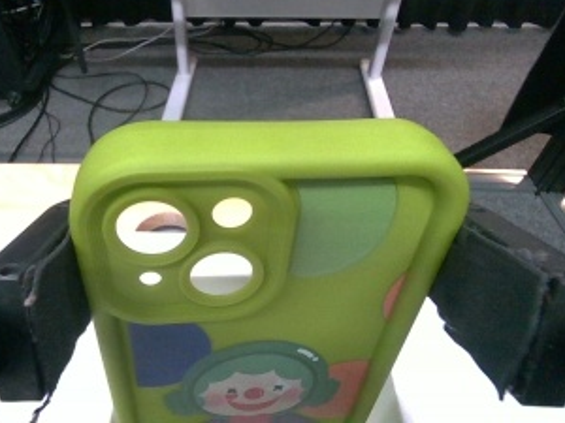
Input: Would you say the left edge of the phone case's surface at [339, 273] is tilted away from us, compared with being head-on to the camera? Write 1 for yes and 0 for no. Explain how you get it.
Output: Normal (right, down, forward): x=0.19, y=0.55, z=-0.81
Result: 0
